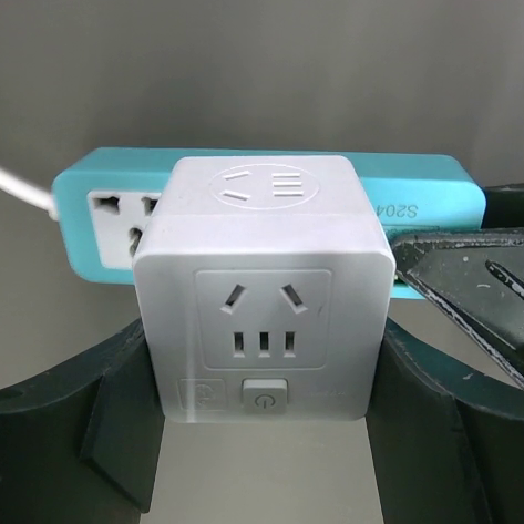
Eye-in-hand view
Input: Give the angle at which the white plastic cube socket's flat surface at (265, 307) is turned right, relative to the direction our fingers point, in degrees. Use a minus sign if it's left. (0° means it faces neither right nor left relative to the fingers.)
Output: 4
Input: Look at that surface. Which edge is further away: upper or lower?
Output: The lower edge
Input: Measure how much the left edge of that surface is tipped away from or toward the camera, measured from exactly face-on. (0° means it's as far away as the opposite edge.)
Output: Toward the camera by 4°
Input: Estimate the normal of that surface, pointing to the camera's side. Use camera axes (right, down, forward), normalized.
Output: x=0.05, y=0.48, z=-0.88
